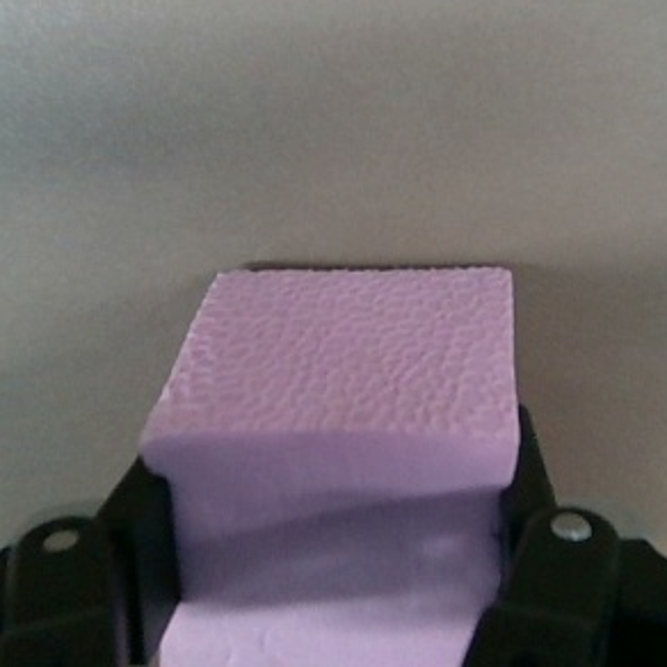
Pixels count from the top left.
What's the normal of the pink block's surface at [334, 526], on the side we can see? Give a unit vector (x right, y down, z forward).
(-0.13, 0.46, -0.88)
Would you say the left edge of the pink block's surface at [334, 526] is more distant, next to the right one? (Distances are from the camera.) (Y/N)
Y
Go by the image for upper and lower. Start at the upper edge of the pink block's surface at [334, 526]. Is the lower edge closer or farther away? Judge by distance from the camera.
farther away
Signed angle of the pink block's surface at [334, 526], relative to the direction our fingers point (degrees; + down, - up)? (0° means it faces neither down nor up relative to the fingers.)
7
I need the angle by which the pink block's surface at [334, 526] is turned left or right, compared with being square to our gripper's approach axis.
4 degrees left
